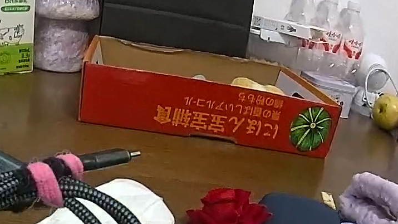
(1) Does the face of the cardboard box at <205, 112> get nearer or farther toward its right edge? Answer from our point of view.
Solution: farther
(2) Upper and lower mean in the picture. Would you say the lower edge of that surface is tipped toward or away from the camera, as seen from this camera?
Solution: away from the camera
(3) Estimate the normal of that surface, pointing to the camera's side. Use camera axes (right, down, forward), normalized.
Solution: [0.16, 0.35, -0.92]
